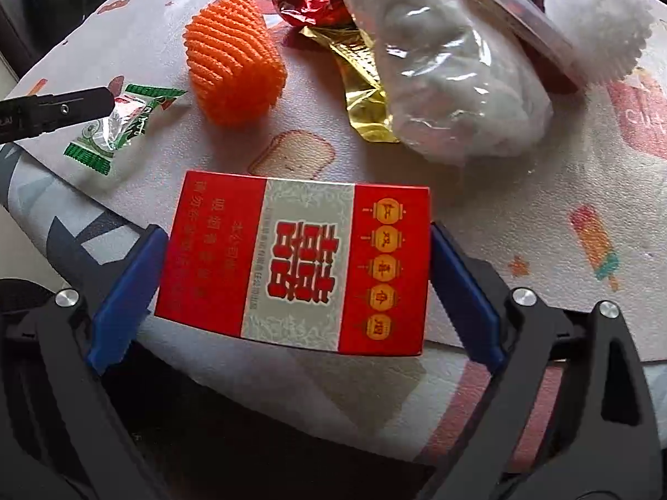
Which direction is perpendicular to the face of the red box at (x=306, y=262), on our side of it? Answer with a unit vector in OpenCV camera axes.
(-0.04, -0.18, -0.98)
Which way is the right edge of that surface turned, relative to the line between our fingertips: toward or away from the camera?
toward the camera
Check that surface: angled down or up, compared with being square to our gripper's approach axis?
up
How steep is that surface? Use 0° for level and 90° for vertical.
10 degrees
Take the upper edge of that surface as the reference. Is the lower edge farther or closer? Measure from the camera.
closer
